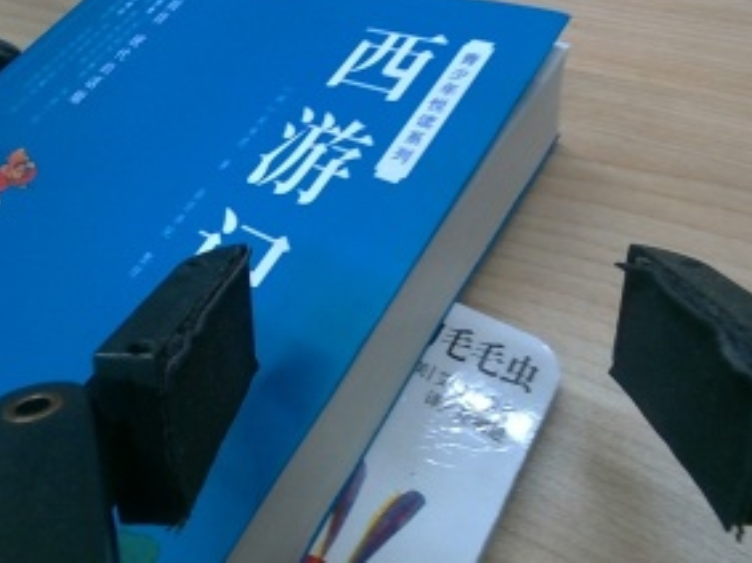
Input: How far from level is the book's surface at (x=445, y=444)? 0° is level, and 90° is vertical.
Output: 3°
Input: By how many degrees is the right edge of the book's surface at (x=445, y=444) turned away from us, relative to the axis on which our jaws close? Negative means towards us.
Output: -11
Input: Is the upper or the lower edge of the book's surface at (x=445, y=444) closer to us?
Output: Lower
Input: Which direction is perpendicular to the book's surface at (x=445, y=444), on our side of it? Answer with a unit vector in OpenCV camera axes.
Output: x=-0.20, y=-0.48, z=-0.85
